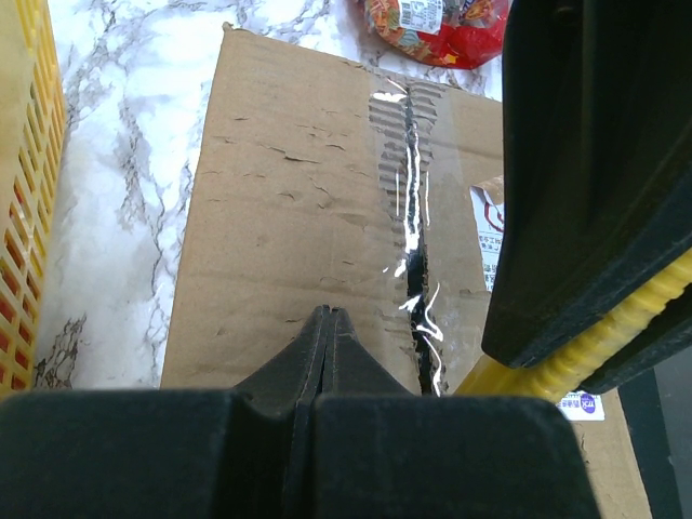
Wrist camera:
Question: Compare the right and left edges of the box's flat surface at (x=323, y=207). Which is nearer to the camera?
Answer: Left.

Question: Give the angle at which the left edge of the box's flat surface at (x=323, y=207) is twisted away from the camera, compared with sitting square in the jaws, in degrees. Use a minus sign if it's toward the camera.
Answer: -19

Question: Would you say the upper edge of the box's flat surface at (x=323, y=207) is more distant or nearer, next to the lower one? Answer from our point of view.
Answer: More distant.

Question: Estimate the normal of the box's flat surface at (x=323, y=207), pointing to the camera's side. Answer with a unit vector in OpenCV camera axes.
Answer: (0.31, -0.40, -0.86)

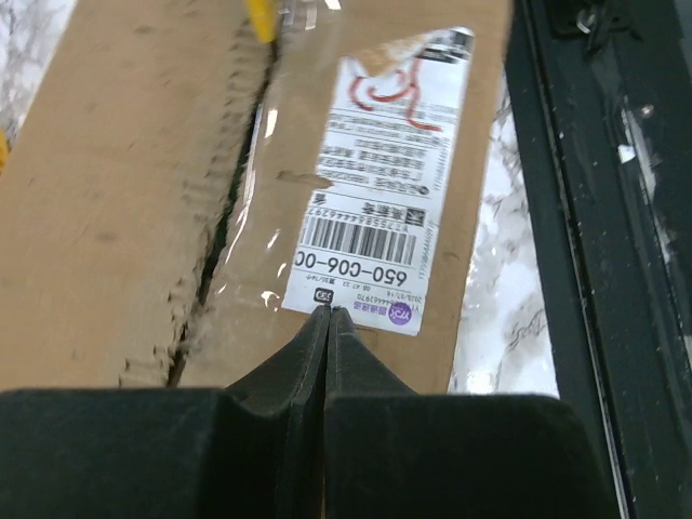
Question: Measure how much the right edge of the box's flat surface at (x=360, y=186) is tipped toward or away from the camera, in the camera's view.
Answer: Toward by 1°.

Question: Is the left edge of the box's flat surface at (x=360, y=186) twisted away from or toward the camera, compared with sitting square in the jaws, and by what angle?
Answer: Away by 2°.

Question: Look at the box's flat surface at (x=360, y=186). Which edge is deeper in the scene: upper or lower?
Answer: Upper.

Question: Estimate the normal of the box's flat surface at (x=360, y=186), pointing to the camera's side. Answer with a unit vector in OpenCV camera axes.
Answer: (-0.04, -0.24, -0.97)

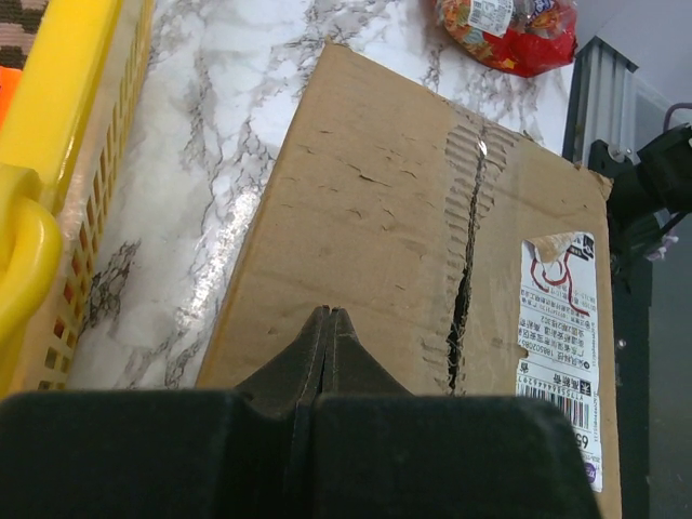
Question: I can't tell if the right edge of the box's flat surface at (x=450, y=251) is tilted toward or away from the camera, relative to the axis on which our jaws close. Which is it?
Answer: Away.

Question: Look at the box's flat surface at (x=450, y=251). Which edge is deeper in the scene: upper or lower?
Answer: Upper.

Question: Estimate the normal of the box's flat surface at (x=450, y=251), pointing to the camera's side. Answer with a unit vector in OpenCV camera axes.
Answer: (0.37, -0.31, -0.88)

